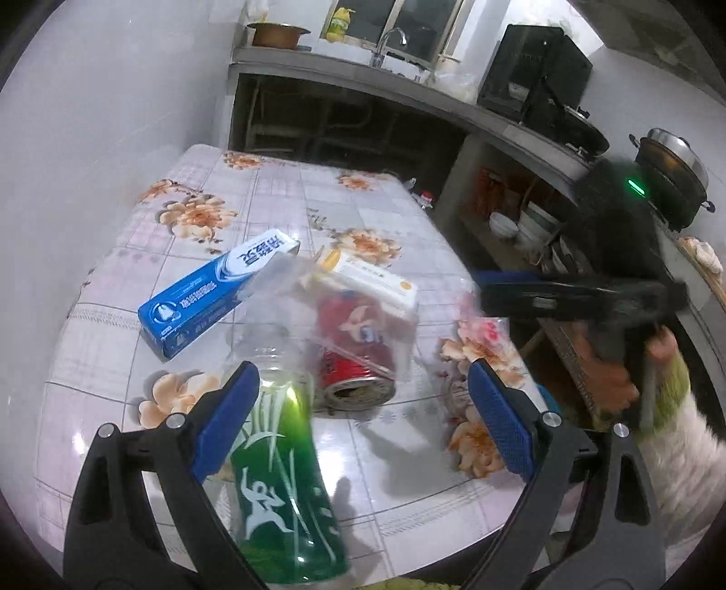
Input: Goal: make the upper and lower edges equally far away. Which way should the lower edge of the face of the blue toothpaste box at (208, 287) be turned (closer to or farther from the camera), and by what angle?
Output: Turn it farther from the camera by 44 degrees.
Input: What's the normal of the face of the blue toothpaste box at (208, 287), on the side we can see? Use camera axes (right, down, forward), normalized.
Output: (0.35, -0.67, -0.65)
